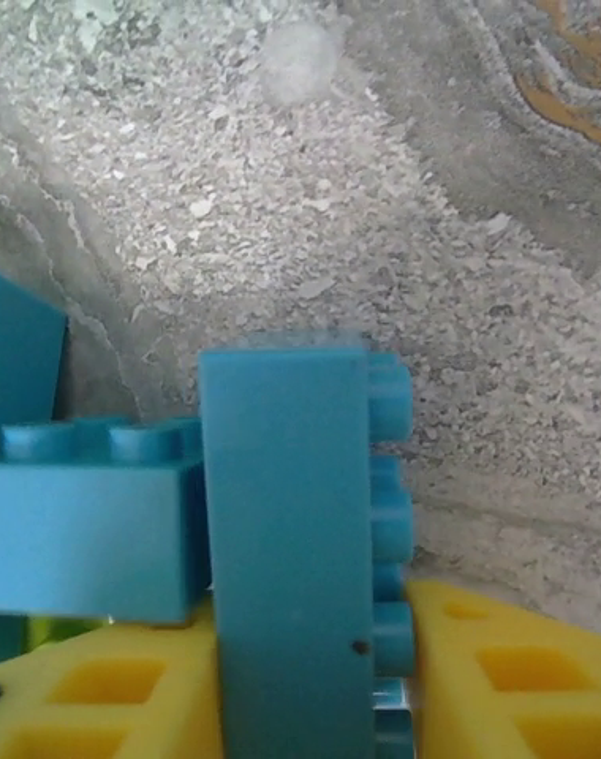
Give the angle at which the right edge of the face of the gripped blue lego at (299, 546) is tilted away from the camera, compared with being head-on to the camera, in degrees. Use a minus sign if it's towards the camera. -4
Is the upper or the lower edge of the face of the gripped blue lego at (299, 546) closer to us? upper
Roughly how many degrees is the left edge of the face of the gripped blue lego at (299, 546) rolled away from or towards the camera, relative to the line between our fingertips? away by 2 deg
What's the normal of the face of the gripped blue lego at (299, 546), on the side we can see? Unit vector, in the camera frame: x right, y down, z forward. [-0.06, 0.10, -0.99]
